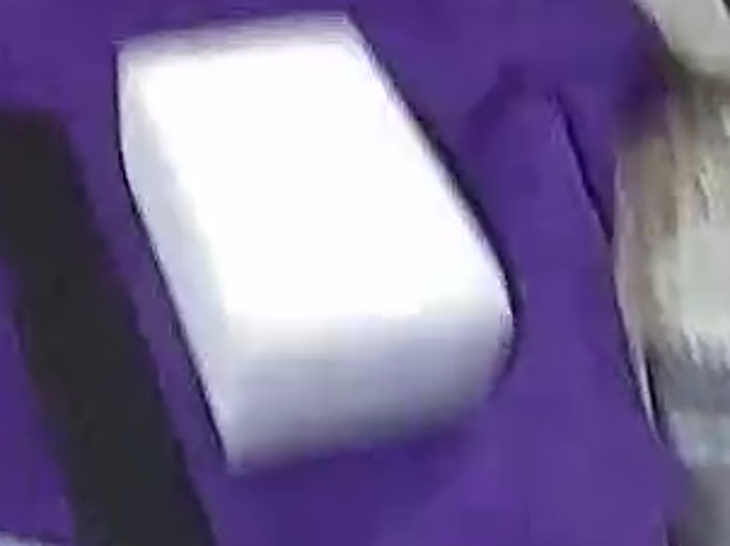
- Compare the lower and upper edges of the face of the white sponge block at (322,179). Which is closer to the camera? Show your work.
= Normal (right, down, forward): [0.05, -0.69, -0.73]
Result: lower
